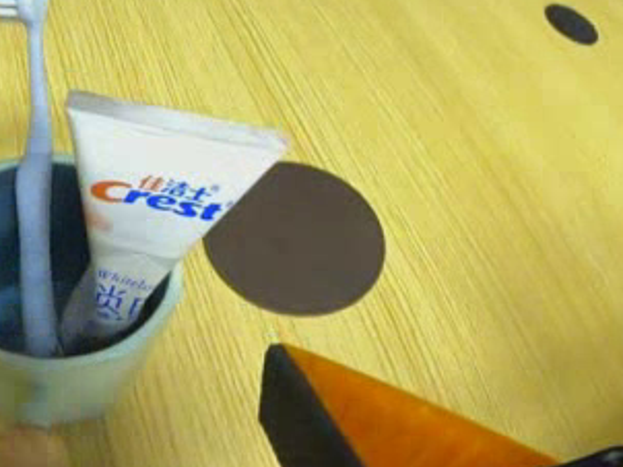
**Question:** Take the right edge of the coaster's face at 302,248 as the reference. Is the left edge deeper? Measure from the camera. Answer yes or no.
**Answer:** no

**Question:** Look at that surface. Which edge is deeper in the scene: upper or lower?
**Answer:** upper

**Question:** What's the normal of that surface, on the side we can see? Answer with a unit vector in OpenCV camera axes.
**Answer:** (0.34, -0.47, -0.81)

